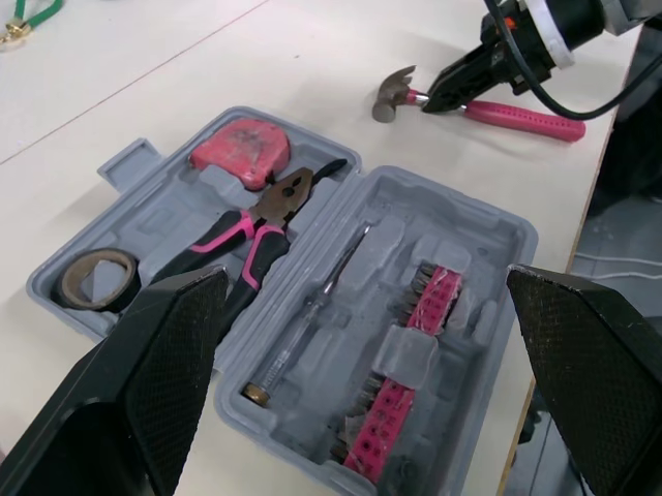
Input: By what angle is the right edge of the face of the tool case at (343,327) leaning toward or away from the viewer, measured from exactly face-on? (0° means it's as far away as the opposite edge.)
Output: 3° away from the viewer
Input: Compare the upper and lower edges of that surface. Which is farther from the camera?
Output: the upper edge
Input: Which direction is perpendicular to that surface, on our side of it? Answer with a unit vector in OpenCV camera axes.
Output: x=0.02, y=-0.54, z=-0.84
